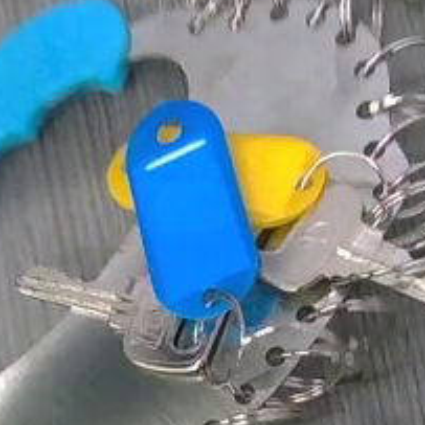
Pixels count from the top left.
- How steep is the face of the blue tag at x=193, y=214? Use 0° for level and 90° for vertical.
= 12 deg.
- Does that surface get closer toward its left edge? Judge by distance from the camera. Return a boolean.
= False
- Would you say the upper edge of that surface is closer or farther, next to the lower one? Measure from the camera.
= Farther.
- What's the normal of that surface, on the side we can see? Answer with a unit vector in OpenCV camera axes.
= [-0.29, -0.42, -0.86]
